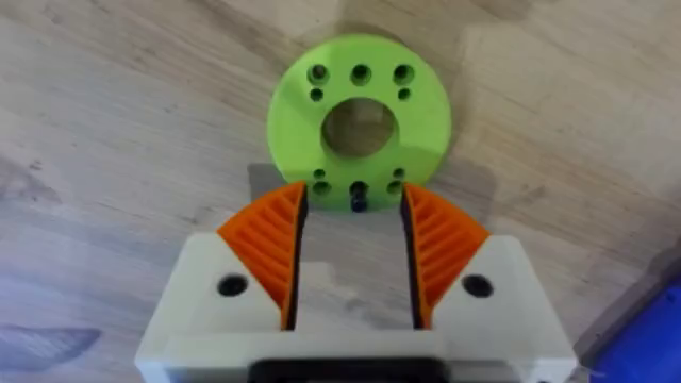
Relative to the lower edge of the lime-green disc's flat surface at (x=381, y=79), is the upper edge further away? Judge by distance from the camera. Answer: No.
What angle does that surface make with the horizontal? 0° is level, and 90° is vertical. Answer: 1 degree.
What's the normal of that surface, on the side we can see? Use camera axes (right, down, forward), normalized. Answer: [0.04, 0.44, -0.90]
